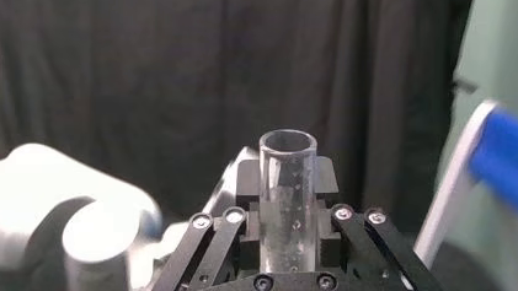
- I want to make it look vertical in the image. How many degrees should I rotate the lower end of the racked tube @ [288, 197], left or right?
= Turn it 2° left
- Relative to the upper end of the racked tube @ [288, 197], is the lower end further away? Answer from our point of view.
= Yes
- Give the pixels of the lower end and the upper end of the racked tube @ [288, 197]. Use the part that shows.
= [290, 271] and [285, 131]
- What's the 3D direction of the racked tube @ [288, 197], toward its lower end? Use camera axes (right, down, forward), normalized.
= x=0.04, y=0.98, z=0.19
